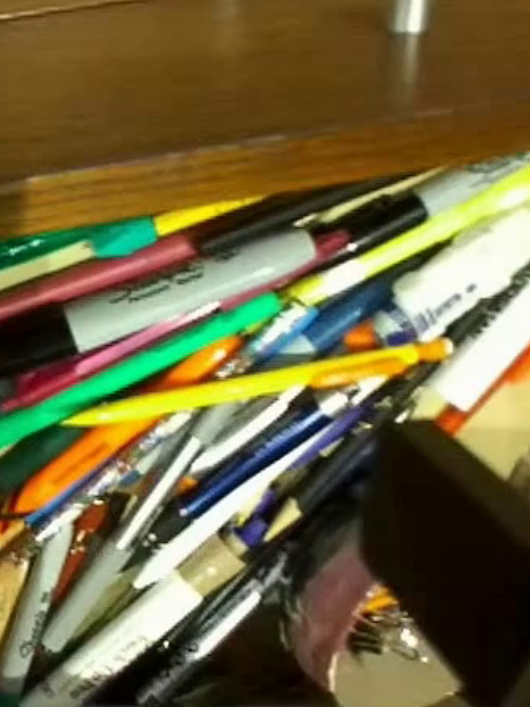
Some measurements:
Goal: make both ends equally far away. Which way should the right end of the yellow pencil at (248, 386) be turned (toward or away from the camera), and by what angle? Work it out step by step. Ends: right (450, 349); left (65, 420)
Axis, left to right (right, down, forward): (0.93, -0.19, 0.31)
Result: Turn it 17° toward the camera
